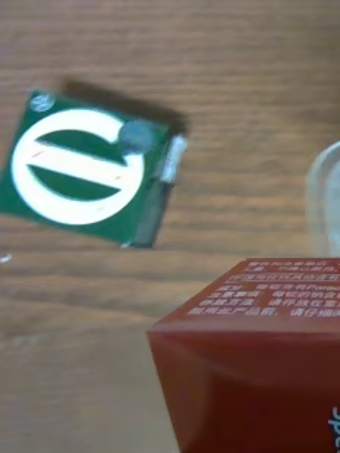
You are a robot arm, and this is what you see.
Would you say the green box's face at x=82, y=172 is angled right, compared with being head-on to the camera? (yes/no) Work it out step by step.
Normal (right, down, forward): (-0.40, -0.11, -0.91)
Result: no
